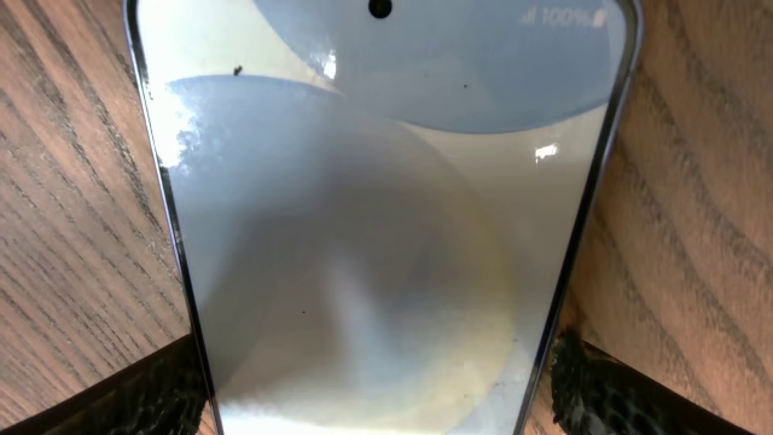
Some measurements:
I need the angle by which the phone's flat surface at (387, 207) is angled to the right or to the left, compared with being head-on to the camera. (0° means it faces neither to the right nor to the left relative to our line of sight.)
0°

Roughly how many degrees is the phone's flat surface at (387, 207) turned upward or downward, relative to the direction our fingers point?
2° upward

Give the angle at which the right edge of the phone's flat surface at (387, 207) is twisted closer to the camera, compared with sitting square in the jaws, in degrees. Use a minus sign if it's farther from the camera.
0

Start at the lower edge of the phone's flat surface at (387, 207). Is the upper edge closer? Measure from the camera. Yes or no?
Yes

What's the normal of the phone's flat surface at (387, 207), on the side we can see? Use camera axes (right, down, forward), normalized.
(0.00, 0.41, -0.91)

